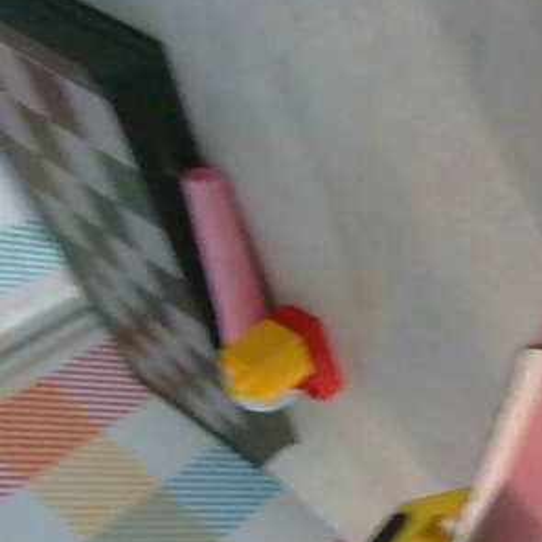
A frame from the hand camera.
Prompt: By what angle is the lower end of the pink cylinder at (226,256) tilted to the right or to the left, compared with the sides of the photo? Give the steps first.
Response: Ends: lower (248,340); upper (202,167)
Result: 15 deg right

